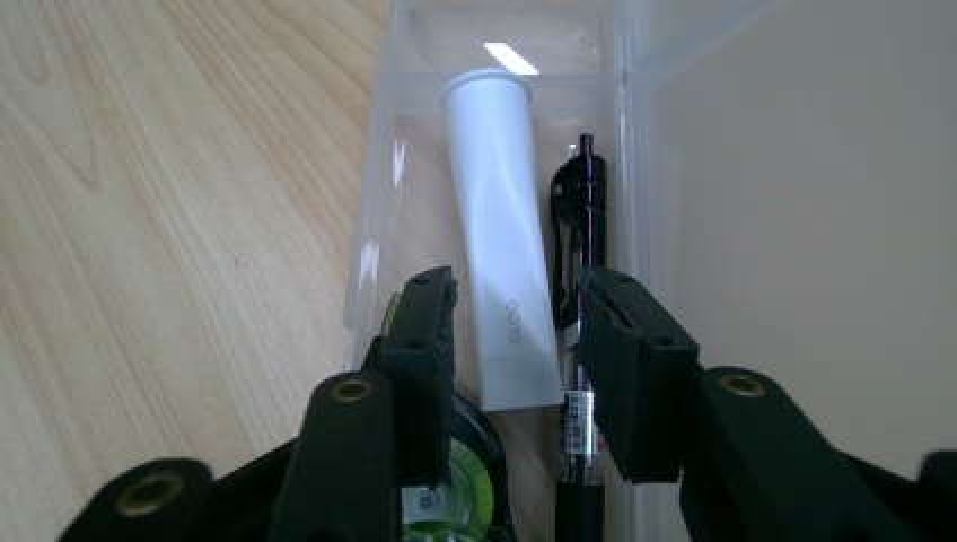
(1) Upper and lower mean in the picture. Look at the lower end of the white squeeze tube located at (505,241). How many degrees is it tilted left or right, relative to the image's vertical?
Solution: Right by 8 deg
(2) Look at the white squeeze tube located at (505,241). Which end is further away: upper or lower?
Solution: Upper
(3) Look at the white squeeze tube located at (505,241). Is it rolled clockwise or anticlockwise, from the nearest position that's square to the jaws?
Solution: Anticlockwise
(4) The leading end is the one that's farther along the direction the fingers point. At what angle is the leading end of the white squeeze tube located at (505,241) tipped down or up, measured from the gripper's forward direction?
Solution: Up by 60 deg
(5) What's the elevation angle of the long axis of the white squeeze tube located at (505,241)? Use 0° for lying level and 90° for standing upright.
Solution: 3 deg
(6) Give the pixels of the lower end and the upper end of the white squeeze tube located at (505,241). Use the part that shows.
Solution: (528,406) and (481,70)
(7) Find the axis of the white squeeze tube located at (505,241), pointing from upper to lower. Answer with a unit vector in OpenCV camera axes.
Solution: x=0.12, y=0.97, z=-0.21
